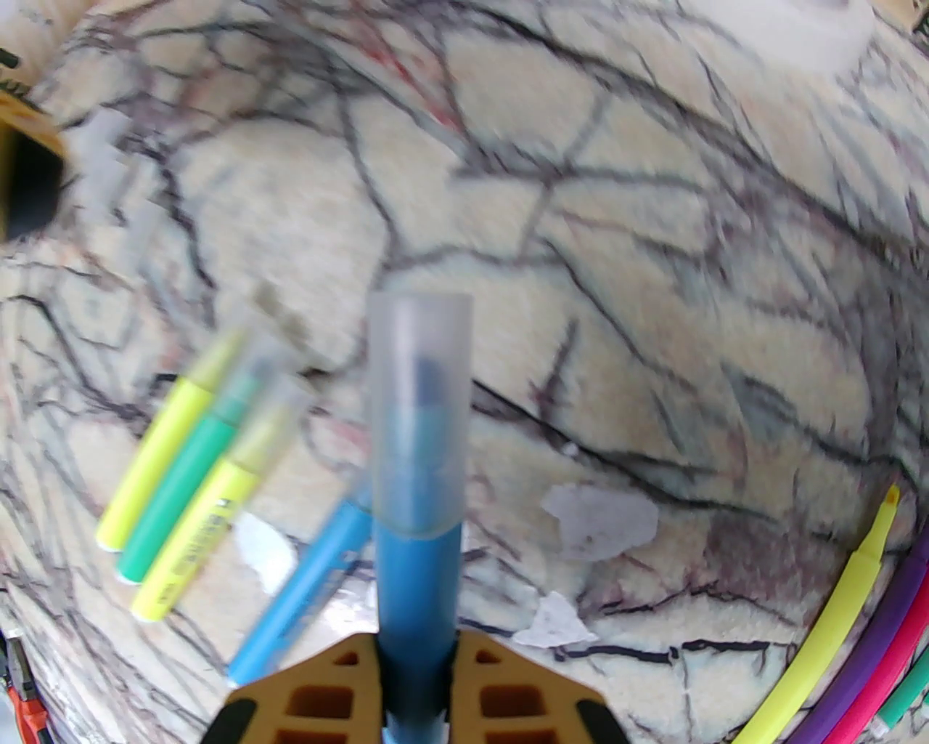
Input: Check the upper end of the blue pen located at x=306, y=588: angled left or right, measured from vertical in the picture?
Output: Right
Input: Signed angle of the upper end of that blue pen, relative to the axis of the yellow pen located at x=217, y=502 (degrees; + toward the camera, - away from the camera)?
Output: 0
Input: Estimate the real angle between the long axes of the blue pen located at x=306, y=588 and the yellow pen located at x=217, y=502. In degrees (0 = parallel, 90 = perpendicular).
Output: 6 degrees
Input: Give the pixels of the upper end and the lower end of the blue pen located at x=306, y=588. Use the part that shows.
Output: x=378, y=483 and x=237, y=688
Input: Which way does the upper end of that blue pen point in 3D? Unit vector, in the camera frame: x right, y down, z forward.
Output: x=0.55, y=-0.83, z=0.00
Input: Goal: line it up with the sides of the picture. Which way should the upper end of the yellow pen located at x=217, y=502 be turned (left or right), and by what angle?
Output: Turn it 35 degrees left
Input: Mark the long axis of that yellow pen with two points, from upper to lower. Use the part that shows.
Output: x=304, y=384 and x=139, y=620
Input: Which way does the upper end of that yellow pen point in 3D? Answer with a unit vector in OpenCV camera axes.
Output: x=0.63, y=-0.77, z=0.00
